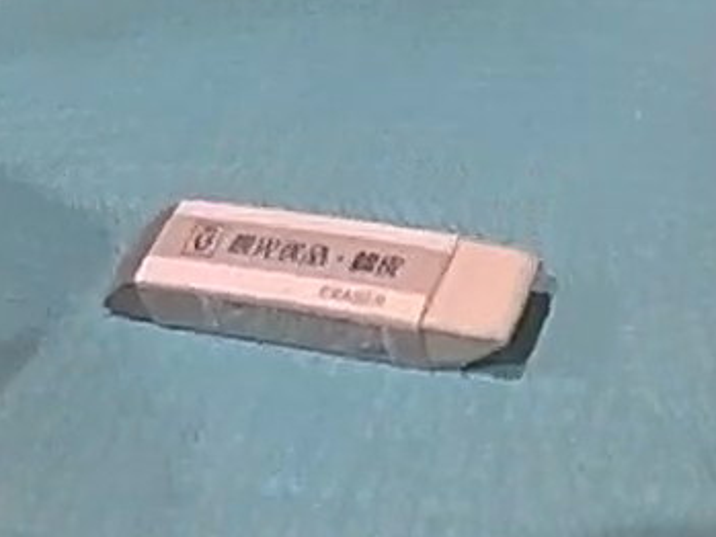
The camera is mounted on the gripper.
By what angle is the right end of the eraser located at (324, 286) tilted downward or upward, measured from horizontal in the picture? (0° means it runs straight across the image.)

downward by 9°

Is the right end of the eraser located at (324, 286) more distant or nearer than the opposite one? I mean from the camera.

nearer

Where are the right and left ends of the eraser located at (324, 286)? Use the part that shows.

(532, 323) and (117, 256)

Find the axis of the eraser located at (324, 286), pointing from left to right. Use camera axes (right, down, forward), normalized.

x=0.90, y=0.16, z=-0.40

